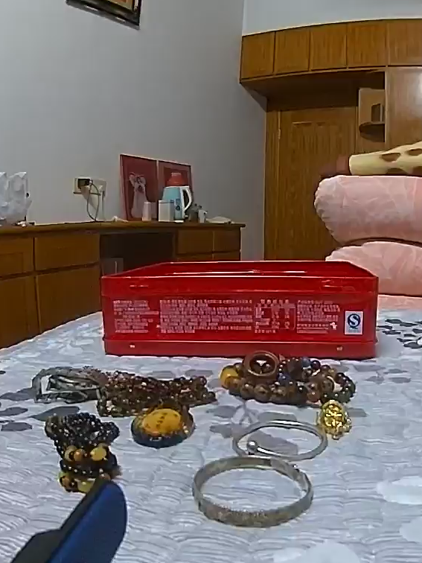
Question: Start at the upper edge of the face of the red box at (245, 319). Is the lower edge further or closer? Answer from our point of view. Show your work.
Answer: Normal (right, down, forward): (-0.17, 0.08, -0.98)
Result: Further

